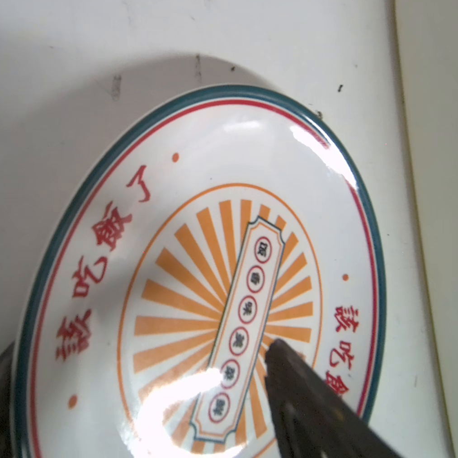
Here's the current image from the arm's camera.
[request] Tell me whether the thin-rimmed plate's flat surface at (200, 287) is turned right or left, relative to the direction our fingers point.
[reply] right
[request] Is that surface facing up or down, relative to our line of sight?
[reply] down
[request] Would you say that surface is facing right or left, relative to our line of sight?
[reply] right
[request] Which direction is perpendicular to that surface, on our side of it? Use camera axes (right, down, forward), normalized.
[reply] x=0.67, y=0.11, z=-0.74
